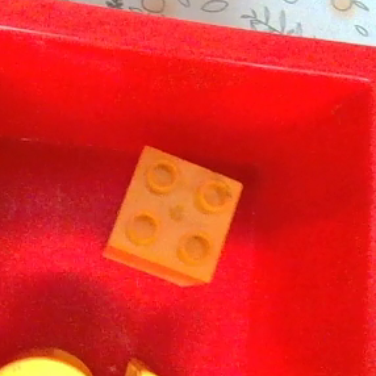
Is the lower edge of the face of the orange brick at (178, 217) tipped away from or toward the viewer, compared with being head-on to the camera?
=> toward the viewer
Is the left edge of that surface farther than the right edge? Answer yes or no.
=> no
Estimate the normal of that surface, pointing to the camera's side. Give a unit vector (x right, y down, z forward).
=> [0.18, -0.20, -0.96]
